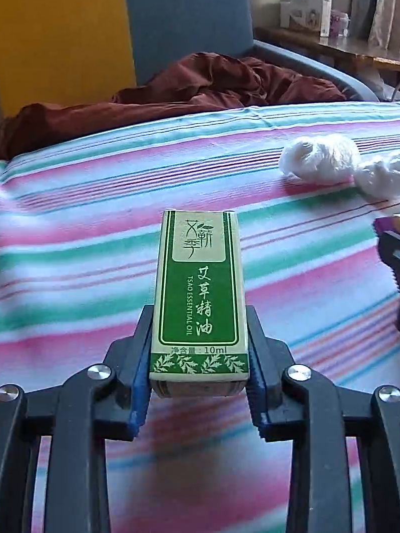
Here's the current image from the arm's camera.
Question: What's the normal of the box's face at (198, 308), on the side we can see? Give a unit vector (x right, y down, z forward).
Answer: x=0.07, y=-0.56, z=-0.83

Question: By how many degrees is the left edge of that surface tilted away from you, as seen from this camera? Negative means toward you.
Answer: -4

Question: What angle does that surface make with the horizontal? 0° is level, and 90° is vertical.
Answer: 8 degrees

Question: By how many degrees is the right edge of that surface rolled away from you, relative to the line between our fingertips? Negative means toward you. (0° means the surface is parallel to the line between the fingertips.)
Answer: 3

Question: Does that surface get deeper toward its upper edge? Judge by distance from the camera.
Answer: yes

